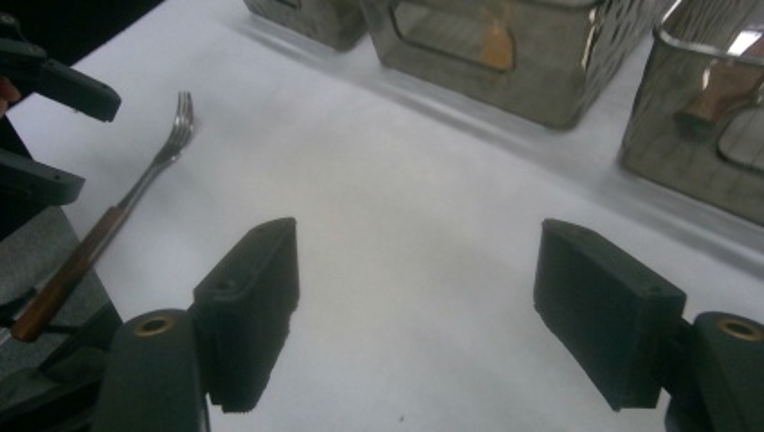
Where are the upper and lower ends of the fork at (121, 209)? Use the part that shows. (204, 104) and (18, 339)
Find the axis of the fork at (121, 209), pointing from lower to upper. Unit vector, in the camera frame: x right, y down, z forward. x=0.38, y=-0.83, z=0.41
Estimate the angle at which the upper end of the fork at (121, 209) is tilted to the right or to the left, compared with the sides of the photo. to the right by 38 degrees
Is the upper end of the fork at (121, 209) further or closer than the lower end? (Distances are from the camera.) further
